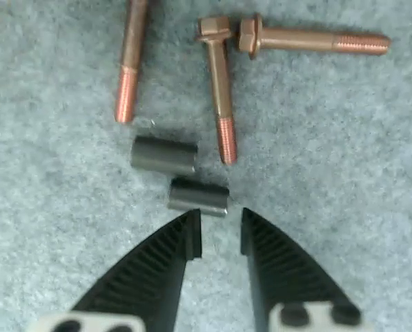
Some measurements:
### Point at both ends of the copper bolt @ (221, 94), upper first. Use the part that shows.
(213, 17) and (229, 164)

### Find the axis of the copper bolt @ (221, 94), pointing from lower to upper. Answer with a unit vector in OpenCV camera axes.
[-0.13, -0.88, -0.46]

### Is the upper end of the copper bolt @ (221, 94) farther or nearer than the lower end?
nearer

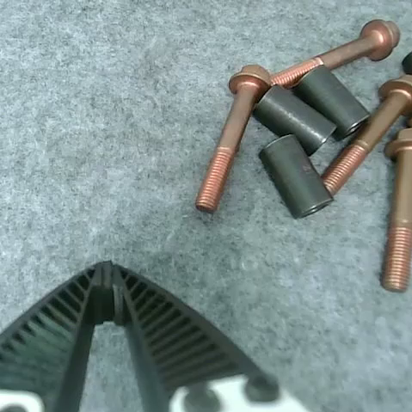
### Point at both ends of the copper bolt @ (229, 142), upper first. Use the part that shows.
(257, 65) and (203, 211)

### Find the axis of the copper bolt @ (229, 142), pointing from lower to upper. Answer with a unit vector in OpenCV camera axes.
[0.32, -0.87, 0.37]

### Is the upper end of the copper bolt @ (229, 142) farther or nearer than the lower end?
farther

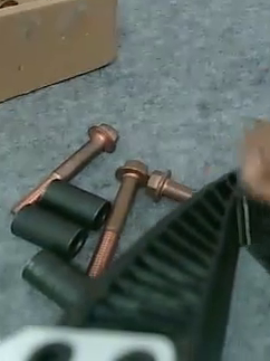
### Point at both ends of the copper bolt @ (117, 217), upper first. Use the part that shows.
(137, 161) and (95, 277)

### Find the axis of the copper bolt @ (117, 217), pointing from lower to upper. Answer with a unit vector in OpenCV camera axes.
[0.26, -0.81, 0.53]

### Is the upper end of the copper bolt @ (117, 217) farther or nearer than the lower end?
farther

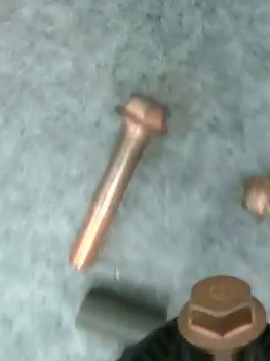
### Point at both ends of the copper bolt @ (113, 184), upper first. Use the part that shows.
(151, 100) and (76, 269)

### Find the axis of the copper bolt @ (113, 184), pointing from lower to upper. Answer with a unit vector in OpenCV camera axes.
[0.40, -0.85, -0.34]

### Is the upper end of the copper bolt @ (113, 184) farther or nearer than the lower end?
nearer

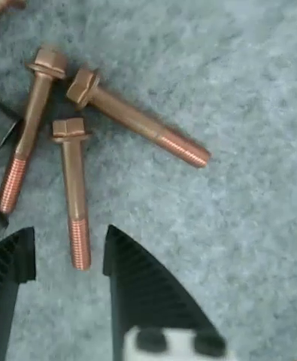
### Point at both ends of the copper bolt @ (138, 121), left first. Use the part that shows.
(72, 82) and (208, 161)

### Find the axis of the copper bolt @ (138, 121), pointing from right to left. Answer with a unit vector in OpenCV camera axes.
[-0.79, -0.44, -0.44]

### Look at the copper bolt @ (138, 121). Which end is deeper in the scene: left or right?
the right end

